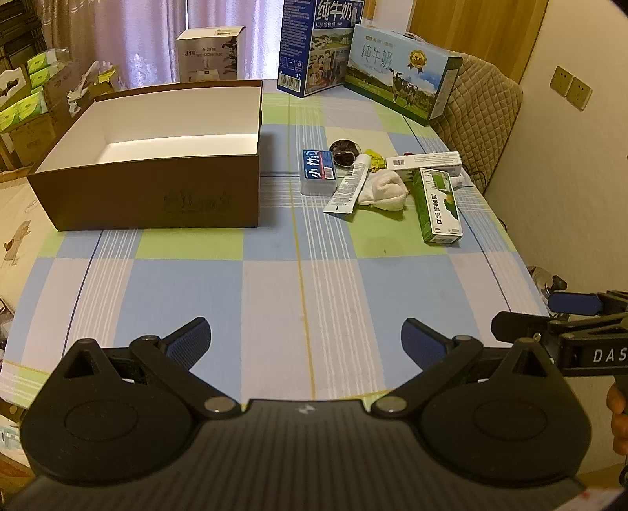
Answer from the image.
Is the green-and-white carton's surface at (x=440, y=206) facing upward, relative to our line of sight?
yes

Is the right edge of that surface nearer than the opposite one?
no

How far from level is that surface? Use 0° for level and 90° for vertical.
19°

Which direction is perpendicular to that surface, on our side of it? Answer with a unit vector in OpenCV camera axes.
[0.11, -0.31, -0.94]

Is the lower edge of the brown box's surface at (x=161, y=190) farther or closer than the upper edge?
farther

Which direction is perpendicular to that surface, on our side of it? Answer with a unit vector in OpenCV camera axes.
[0.11, 0.81, -0.58]

